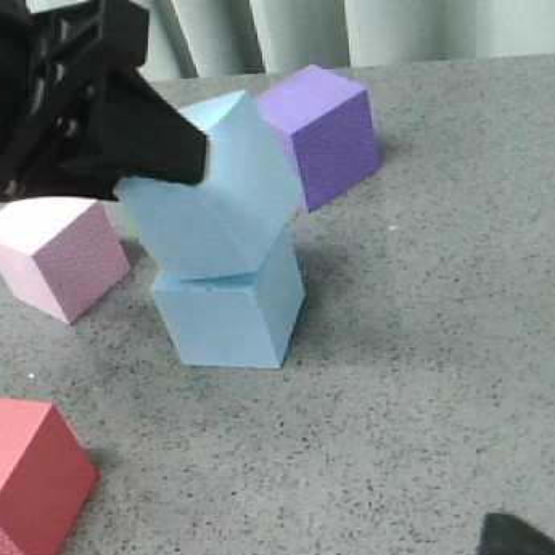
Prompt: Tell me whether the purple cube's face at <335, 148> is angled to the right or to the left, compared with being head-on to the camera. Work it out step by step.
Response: Normal (right, down, forward): [0.57, 0.42, -0.70]
Result: right

